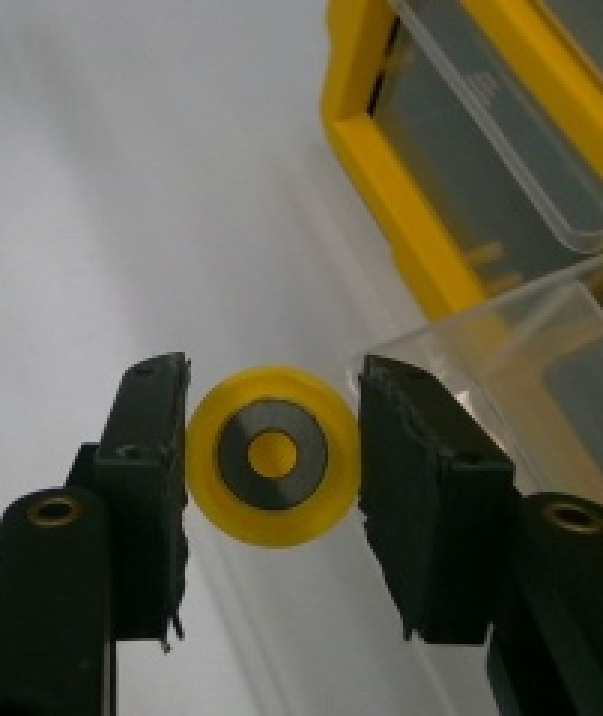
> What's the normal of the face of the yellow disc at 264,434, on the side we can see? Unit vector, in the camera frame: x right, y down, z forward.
(0.07, -0.09, -0.99)
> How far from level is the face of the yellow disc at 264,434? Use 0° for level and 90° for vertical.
17 degrees.
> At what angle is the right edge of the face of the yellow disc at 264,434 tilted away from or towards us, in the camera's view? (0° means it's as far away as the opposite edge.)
1 degree away.
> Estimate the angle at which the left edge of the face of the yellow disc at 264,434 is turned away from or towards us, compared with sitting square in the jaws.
4 degrees away.
